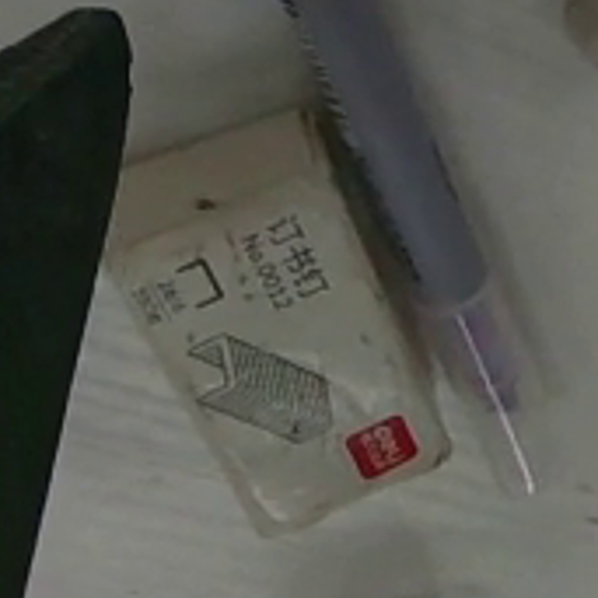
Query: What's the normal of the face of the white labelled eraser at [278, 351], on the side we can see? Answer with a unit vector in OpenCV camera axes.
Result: [0.17, 0.58, -0.80]
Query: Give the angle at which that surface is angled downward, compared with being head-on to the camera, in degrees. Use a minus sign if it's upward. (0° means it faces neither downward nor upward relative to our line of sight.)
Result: 38
